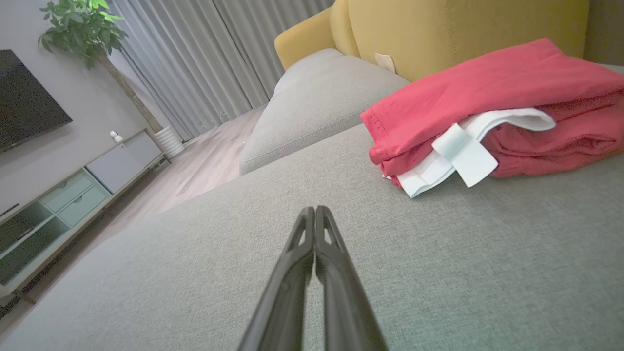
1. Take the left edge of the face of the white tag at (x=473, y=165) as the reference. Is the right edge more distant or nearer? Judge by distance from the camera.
Nearer
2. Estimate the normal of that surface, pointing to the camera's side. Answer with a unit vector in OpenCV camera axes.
[-0.89, -0.29, -0.34]
